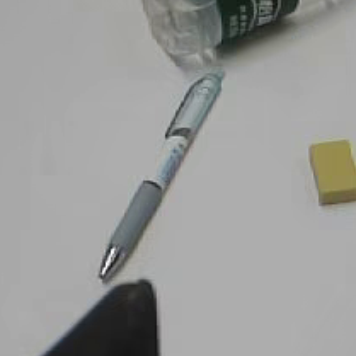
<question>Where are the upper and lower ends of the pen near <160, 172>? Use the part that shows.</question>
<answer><216, 68> and <102, 281></answer>
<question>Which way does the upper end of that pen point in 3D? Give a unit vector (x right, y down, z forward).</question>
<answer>[0.36, -0.72, 0.59]</answer>
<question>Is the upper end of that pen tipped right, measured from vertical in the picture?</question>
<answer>yes</answer>
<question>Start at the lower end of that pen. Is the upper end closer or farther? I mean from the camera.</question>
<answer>farther</answer>
